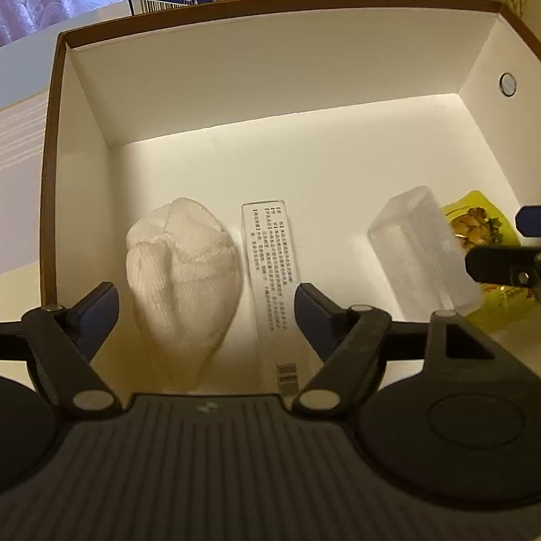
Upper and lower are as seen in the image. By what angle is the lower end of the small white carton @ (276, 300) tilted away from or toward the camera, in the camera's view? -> 13° toward.
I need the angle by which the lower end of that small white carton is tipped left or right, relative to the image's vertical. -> 9° right.
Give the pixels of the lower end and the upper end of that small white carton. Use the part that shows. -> (290, 399) and (259, 201)
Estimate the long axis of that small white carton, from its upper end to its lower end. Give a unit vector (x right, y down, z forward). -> x=0.16, y=0.94, z=-0.29
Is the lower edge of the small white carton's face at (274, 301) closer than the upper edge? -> Yes.
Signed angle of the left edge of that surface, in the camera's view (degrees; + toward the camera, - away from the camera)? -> 7
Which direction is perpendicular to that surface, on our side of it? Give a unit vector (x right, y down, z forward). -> x=0.10, y=-0.31, z=-0.95
